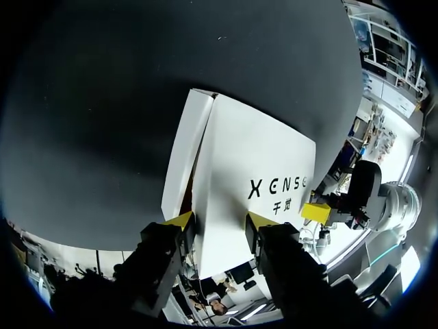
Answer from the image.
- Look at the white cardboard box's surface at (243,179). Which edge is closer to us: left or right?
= Left.
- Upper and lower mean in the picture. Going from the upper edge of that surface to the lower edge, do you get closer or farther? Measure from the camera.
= Farther.
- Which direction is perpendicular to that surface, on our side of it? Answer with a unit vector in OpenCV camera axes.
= x=0.55, y=0.17, z=-0.81
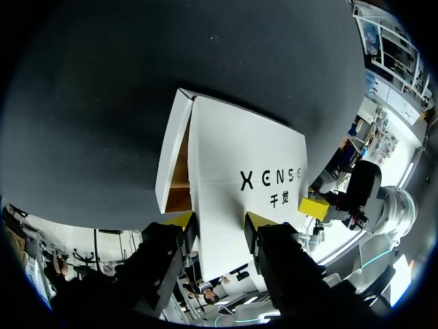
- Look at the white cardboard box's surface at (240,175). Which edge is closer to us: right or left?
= Left.
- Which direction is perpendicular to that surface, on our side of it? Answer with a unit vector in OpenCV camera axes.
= x=0.59, y=0.04, z=-0.81
